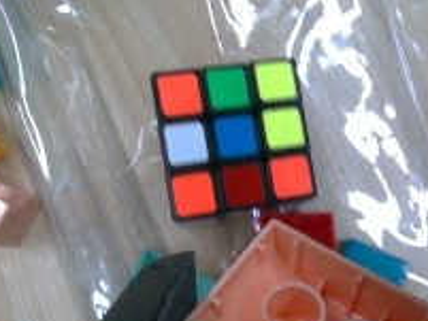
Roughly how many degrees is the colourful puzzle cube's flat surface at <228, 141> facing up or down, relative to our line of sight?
up by 14°
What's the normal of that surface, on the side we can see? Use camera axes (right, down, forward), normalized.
(0.01, -0.20, -0.98)
